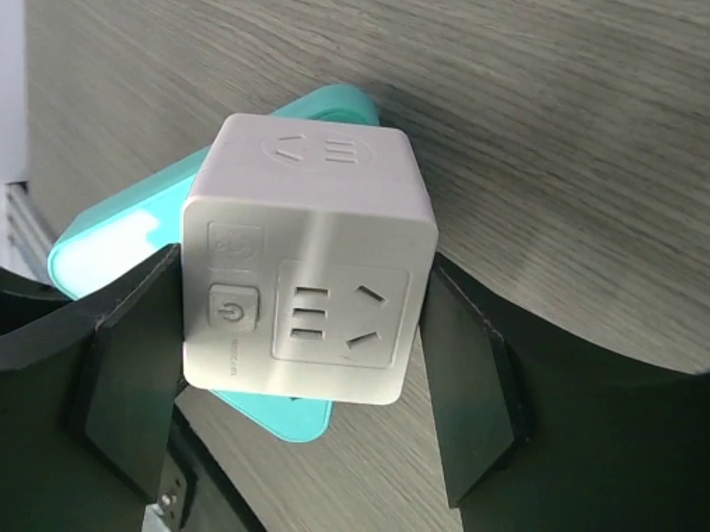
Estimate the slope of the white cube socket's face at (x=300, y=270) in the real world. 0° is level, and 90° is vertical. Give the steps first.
Normal (right, down, forward): x=0.01, y=0.47, z=-0.88
Up: x=-0.68, y=0.26, z=-0.69
Result: 43 deg
